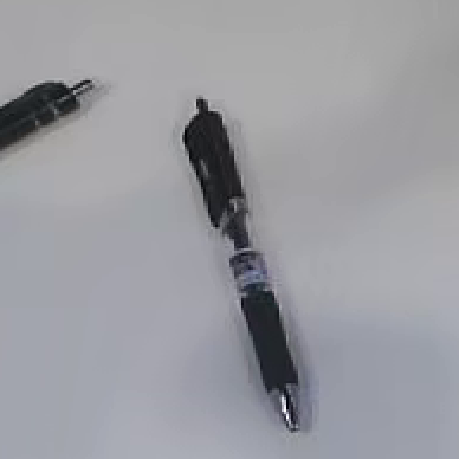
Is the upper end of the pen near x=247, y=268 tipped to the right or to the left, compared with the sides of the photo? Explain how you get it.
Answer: Ends: upper x=194, y=101; lower x=297, y=430
Result: Left
